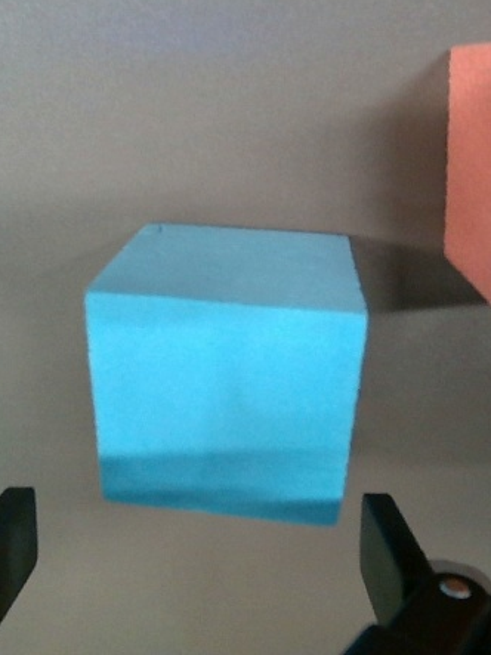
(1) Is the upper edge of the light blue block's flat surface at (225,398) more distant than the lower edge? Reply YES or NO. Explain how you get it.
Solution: Normal (right, down, forward): (-0.07, 0.42, -0.90)
Result: NO
